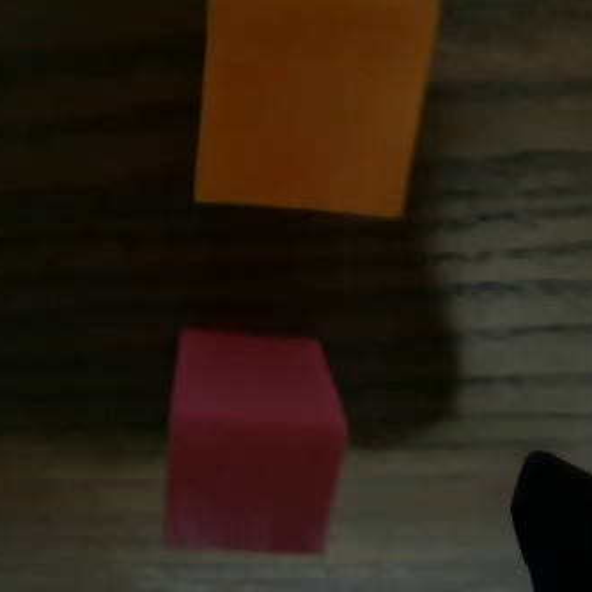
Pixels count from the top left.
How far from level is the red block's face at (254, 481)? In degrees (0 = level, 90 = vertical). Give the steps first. Normal (right, down, forward): (0.12, 0.32, -0.94)
Up: (0.14, 0.37, -0.92)
Result: 3 degrees.
